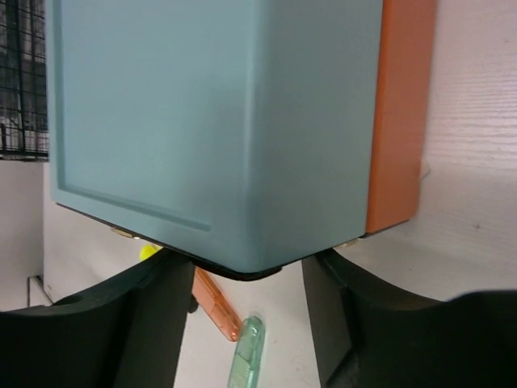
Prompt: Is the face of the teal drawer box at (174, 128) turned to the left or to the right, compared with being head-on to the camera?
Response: to the left

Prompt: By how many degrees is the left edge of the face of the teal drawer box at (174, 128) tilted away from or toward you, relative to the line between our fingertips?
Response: 42 degrees away from me

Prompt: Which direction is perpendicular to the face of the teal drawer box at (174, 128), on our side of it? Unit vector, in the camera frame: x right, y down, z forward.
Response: x=-0.68, y=0.04, z=-0.73

